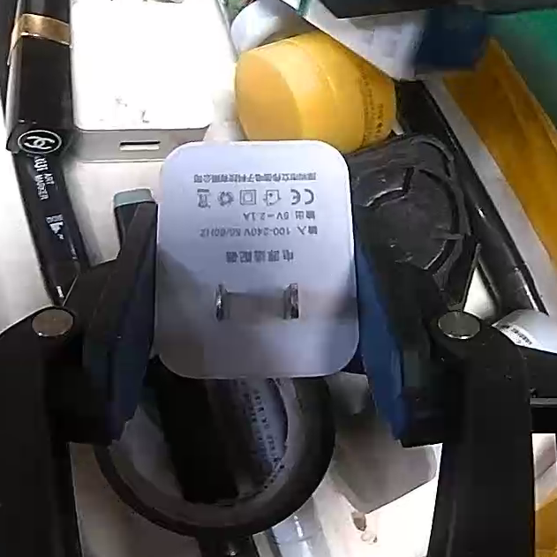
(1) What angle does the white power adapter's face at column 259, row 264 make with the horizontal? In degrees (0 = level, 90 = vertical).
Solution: 16 deg
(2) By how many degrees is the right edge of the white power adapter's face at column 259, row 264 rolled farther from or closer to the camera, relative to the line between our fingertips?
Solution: farther by 2 deg
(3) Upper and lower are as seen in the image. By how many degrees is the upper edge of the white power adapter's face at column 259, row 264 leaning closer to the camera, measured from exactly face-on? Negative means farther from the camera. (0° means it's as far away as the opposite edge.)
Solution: -3
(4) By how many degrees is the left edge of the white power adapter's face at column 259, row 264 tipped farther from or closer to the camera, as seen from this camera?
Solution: closer by 3 deg
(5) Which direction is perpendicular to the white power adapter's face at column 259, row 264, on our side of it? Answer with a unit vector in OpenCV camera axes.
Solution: (0.09, -0.02, -1.00)
